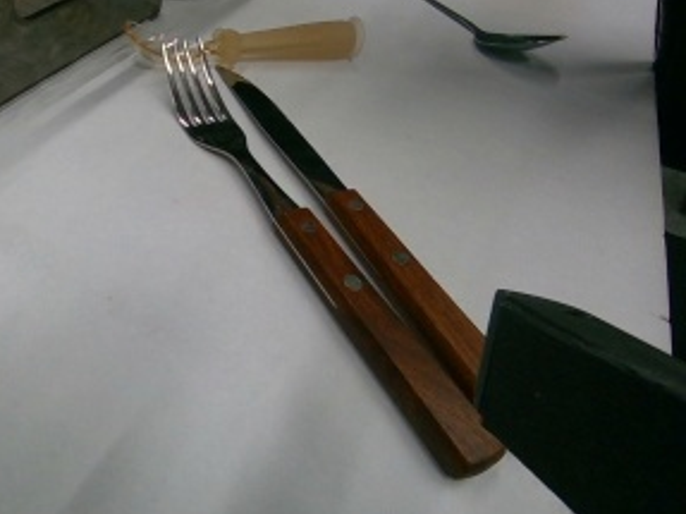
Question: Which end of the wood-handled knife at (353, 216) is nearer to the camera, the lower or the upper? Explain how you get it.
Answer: Ends: upper (223, 63); lower (494, 384)
Axis, lower to upper (right, down, forward): (-0.50, -0.69, 0.53)
Result: the lower end

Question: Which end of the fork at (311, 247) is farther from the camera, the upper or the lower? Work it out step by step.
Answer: Ends: lower (485, 468); upper (155, 51)
Axis, upper to lower (right, down, forward): (0.55, 0.68, -0.49)
Result: the upper end

